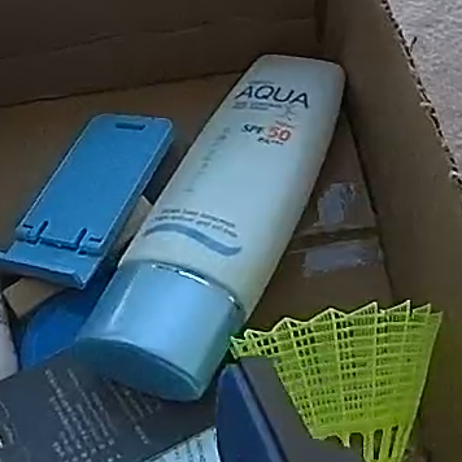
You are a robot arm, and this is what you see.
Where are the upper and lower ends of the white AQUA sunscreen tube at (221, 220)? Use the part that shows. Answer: (306, 48) and (128, 389)
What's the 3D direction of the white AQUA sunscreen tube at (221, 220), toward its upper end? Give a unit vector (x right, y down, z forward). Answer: x=0.37, y=-0.73, z=0.58
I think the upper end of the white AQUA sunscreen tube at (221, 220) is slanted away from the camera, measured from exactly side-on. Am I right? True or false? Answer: True
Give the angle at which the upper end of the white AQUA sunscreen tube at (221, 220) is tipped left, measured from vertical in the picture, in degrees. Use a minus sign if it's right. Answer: -28
